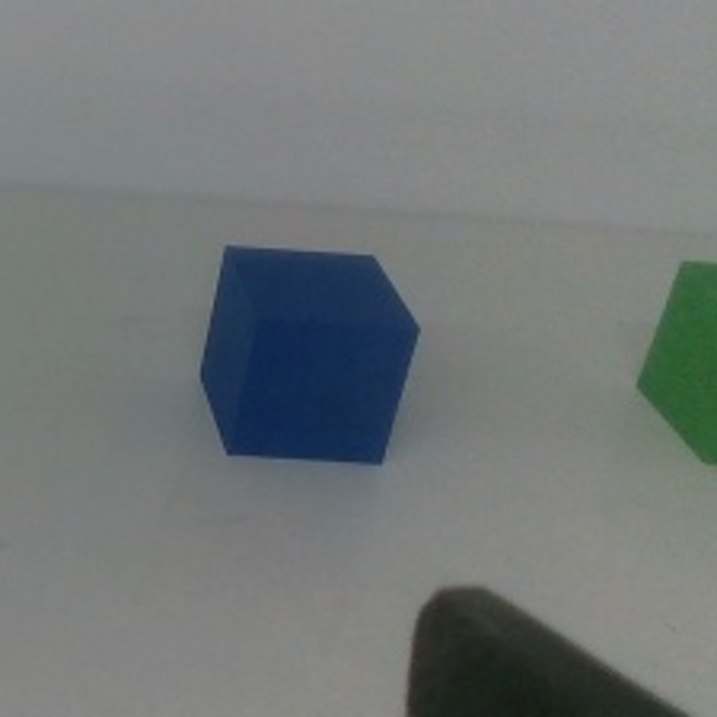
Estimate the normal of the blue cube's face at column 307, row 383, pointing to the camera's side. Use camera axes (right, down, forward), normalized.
(0.17, 0.54, -0.83)
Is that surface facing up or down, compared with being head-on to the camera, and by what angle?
34° down.
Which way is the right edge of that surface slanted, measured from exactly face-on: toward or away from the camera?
Away.
